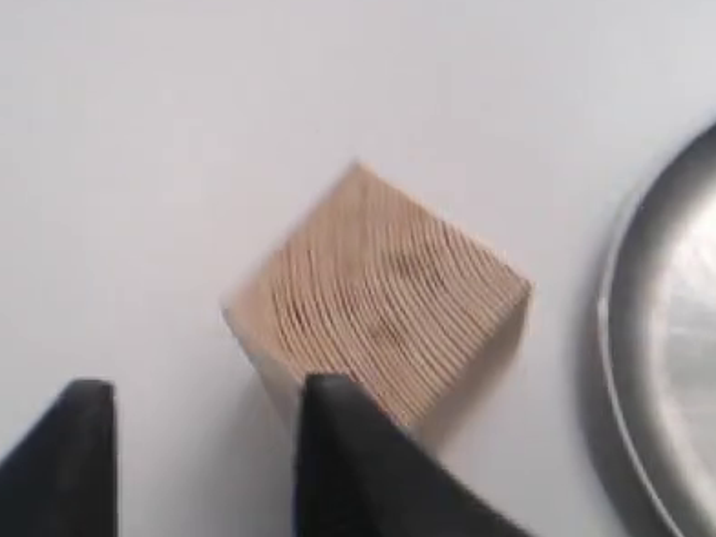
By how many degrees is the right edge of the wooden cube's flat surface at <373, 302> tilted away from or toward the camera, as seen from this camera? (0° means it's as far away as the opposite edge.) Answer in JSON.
{"direction": "toward", "degrees": 2}

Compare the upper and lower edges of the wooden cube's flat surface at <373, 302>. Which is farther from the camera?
Upper.

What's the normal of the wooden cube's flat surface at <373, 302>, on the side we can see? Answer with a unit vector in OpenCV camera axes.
[-0.06, -0.38, -0.92]

